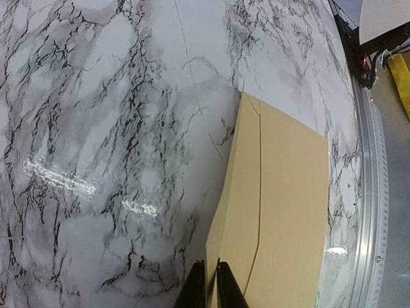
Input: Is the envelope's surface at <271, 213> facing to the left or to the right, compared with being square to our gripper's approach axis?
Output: Right
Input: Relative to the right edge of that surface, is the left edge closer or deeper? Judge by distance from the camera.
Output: Closer
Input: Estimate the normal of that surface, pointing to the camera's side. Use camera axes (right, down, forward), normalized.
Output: x=0.41, y=-0.24, z=-0.88
